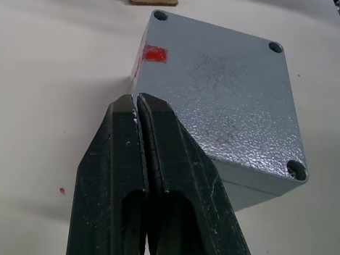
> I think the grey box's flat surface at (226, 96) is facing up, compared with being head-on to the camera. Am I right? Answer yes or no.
yes
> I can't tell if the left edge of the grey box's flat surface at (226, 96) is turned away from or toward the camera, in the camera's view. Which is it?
toward
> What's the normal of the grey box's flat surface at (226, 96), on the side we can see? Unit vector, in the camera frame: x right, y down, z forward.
(0.30, -0.44, -0.85)
